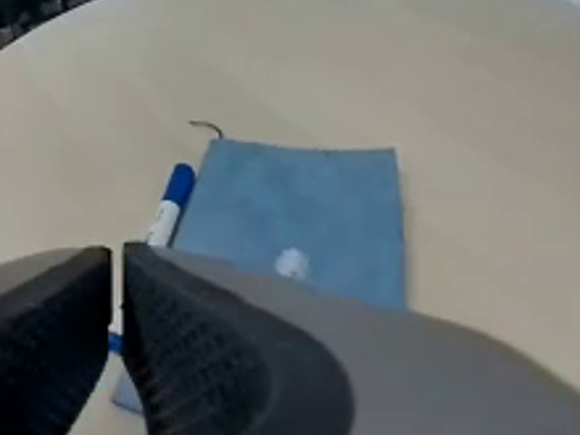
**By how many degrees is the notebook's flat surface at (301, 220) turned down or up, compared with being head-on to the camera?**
35 degrees up

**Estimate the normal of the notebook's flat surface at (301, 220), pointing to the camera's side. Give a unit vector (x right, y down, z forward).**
x=0.08, y=-0.57, z=-0.81

